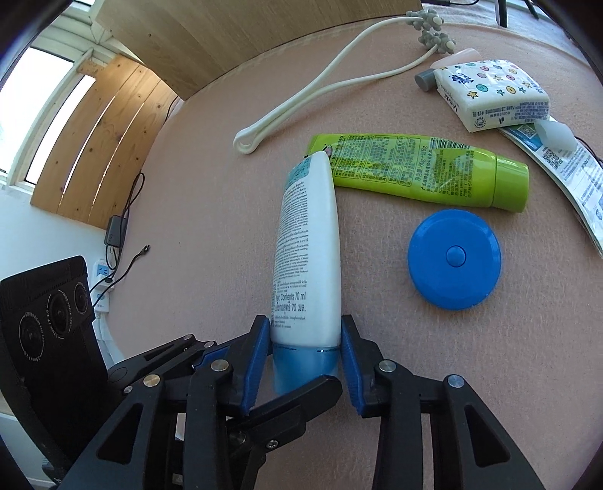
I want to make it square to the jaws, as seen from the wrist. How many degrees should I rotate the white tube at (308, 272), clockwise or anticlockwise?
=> turn it anticlockwise by 2°
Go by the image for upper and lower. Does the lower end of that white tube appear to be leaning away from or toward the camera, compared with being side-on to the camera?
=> toward
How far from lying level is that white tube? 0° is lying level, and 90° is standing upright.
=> 2°
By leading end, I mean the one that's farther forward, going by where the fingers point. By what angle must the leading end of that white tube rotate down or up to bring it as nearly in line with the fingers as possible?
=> turn it down by 60°
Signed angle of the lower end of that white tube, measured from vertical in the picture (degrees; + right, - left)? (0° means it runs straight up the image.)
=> -2
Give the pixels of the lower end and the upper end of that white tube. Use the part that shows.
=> (303, 395) and (311, 149)
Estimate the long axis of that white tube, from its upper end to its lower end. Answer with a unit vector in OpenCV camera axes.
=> [-0.04, 0.94, -0.33]
